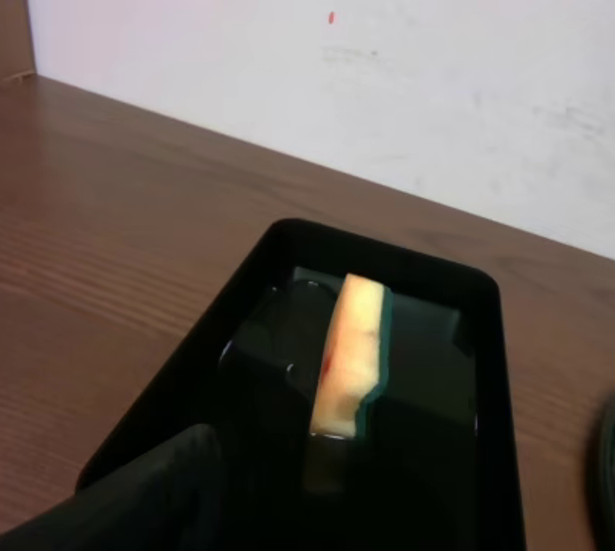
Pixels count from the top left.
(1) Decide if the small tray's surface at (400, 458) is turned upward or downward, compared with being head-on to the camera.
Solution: Upward.
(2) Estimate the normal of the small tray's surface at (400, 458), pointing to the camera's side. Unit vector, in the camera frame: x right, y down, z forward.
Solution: (0.14, -0.81, -0.56)
